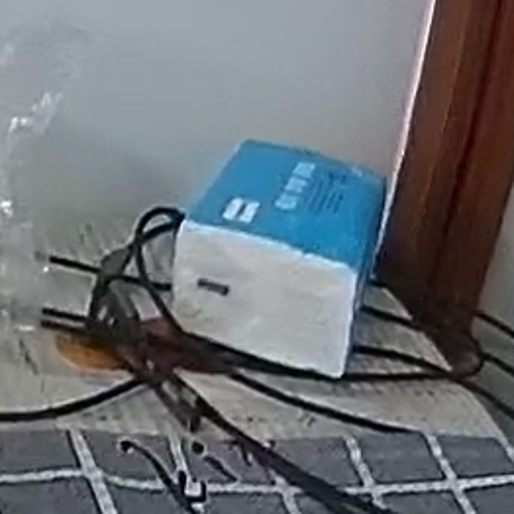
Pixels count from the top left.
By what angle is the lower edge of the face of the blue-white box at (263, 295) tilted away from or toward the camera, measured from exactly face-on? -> Away by 18°
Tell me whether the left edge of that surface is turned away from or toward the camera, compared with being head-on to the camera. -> Away
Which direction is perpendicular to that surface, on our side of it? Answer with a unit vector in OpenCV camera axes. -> (-0.17, 0.28, -0.94)
